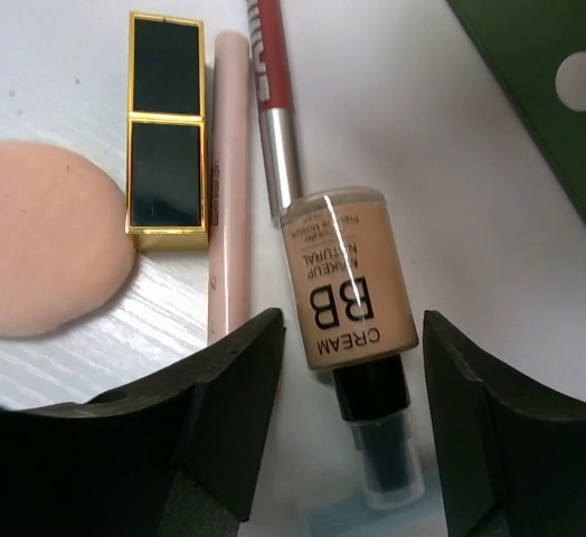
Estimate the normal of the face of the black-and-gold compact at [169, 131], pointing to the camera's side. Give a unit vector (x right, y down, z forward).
(0.13, -0.21, -0.97)
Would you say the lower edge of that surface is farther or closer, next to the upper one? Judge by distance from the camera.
closer
